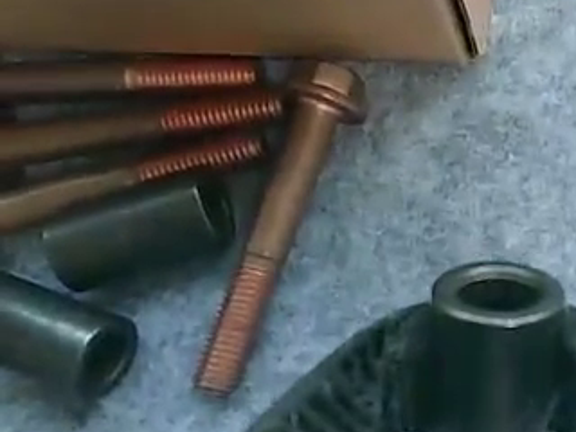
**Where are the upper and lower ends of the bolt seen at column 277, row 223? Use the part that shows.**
column 339, row 65 and column 209, row 394

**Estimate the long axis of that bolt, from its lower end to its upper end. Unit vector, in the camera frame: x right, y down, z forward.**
[0.34, -0.94, 0.07]

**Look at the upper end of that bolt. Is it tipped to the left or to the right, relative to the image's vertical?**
right

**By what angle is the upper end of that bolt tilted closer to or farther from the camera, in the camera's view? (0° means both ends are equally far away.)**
farther by 4 deg

